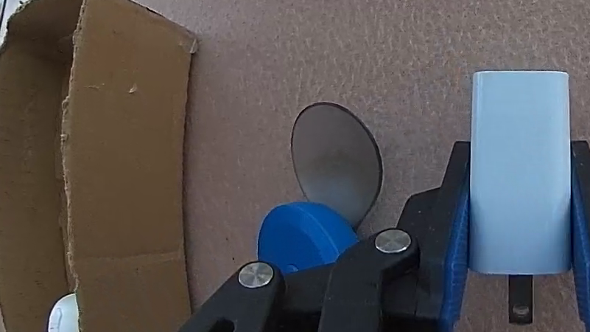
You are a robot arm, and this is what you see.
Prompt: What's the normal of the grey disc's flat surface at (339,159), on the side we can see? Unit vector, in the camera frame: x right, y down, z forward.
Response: (-0.64, 0.08, -0.76)

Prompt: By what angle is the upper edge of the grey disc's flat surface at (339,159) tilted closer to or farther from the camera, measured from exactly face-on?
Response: 5 degrees closer to the camera

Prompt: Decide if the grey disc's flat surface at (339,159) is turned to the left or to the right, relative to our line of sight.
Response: to the left

